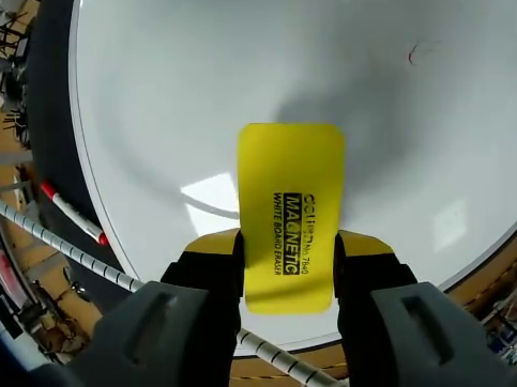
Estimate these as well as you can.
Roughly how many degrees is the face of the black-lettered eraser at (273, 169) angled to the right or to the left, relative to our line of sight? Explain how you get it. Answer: Normal (right, down, forward): (-0.12, 0.22, -0.97)
Result: 3° to the left
